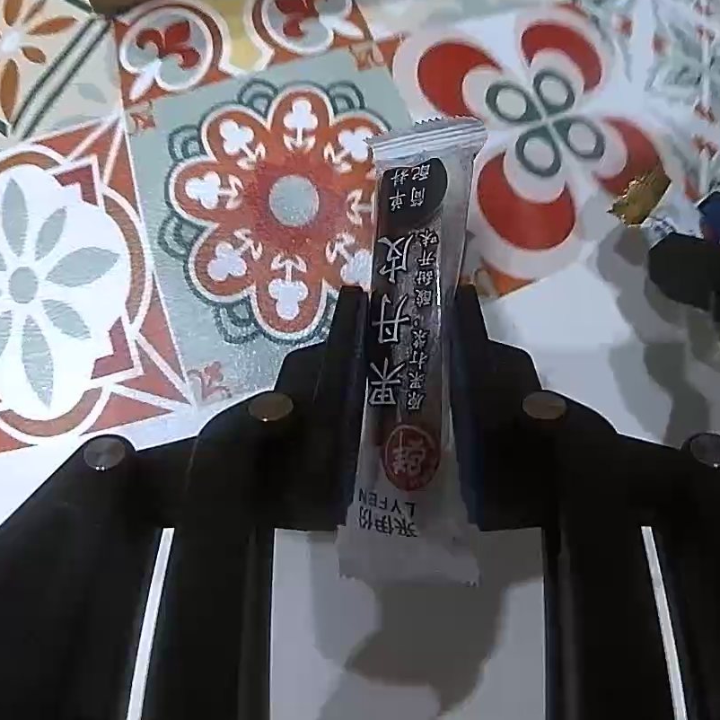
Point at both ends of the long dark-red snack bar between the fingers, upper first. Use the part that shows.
(422, 121) and (401, 583)
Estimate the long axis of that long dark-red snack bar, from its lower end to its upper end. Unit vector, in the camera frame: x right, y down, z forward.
[0.07, -0.99, 0.13]
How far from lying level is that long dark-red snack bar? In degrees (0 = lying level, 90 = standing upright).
1°
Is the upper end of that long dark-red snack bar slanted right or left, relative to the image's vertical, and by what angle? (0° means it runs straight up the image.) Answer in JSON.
{"direction": "right", "degrees": 3}
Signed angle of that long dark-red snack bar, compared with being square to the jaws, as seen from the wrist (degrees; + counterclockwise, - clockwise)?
-4
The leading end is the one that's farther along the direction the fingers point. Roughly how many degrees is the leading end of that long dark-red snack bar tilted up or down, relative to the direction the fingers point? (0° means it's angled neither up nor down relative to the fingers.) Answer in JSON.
{"direction": "up", "degrees": 47}
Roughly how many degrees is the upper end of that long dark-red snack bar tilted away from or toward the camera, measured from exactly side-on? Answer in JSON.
{"direction": "away", "degrees": 10}
